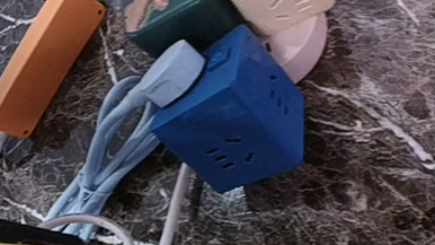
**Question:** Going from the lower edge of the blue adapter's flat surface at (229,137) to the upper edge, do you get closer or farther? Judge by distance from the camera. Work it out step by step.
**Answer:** Normal (right, down, forward): (-0.16, 0.66, -0.74)
Result: Closer.

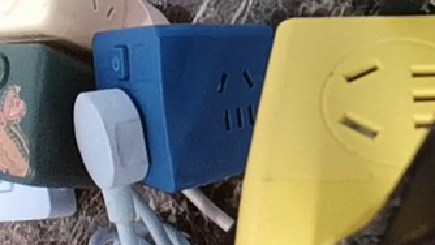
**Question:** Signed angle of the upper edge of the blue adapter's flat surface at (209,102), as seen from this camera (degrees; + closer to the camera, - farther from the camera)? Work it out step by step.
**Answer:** Normal (right, down, forward): (0.60, 0.03, -0.80)
Result: 0

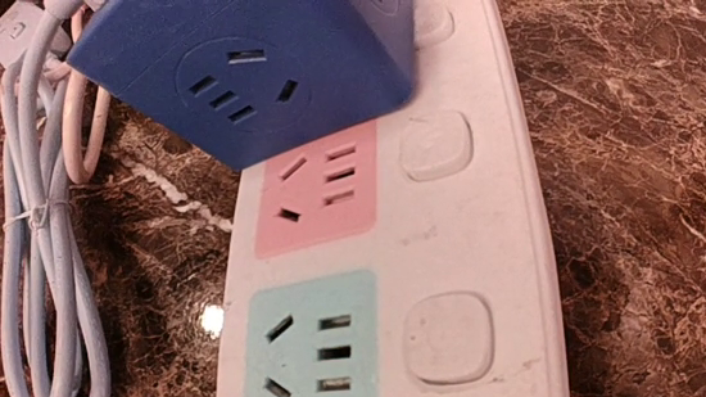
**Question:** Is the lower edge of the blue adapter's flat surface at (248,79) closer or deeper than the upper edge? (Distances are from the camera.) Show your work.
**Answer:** Normal (right, down, forward): (-0.01, 0.83, -0.56)
Result: Deeper.

